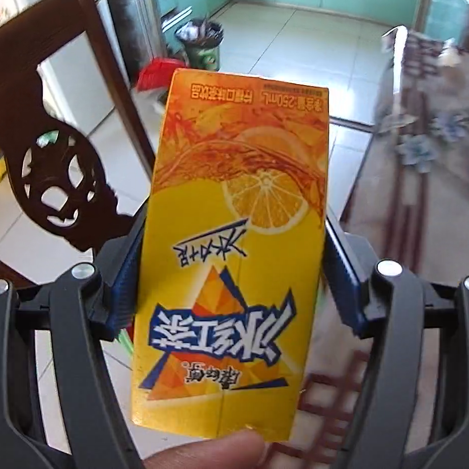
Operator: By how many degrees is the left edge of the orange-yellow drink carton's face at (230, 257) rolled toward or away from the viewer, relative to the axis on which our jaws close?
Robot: 1° toward.
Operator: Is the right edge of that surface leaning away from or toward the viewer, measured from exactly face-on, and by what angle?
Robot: 1° away.
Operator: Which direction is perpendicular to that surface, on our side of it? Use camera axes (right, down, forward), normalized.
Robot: (0.03, -0.01, -1.00)
